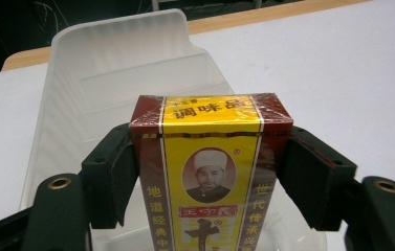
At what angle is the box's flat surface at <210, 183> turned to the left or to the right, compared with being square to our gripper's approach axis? to the right by 1 deg
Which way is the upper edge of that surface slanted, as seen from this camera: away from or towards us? towards us
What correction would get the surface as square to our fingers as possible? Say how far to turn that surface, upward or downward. turn it upward by 11 deg
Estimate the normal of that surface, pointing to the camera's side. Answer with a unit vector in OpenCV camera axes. x=0.06, y=0.48, z=-0.87
